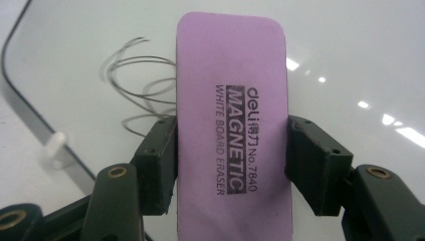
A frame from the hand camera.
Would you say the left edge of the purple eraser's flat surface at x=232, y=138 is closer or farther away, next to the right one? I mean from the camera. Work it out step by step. Normal (right, down, forward): (0.11, -0.06, -0.99)
Result: closer
